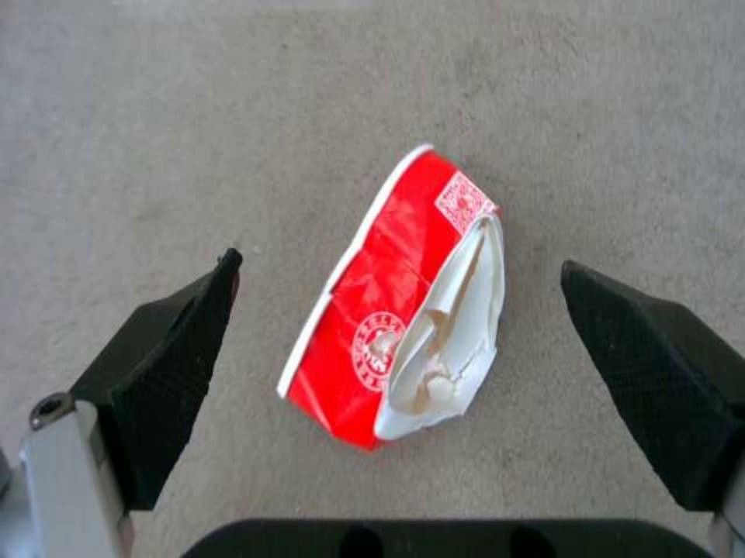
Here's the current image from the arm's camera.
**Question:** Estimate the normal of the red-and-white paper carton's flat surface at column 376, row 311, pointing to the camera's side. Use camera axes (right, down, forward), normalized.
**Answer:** [-0.07, -0.23, -0.97]

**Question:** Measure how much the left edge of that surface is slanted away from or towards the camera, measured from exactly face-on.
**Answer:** Away from the camera by 3°.

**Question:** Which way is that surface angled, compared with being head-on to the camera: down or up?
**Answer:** Up.

